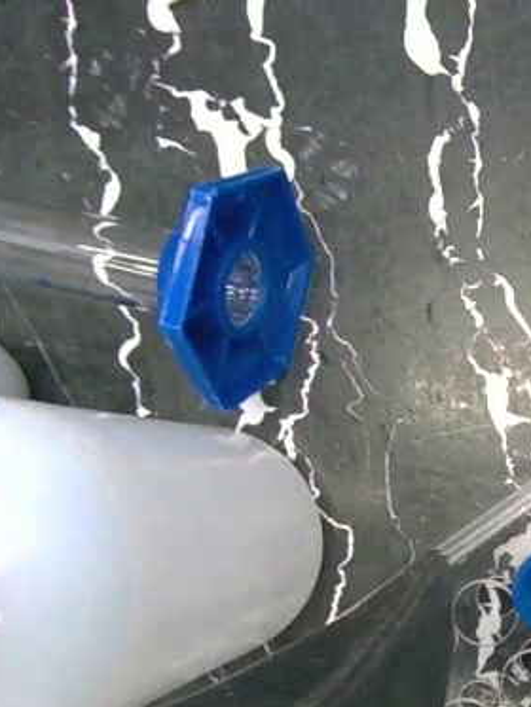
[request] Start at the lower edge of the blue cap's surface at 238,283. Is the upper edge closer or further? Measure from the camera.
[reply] Closer.
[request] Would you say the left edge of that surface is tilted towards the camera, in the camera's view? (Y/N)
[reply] Y
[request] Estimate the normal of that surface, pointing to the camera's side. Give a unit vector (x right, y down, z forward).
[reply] (0.87, 0.19, -0.46)
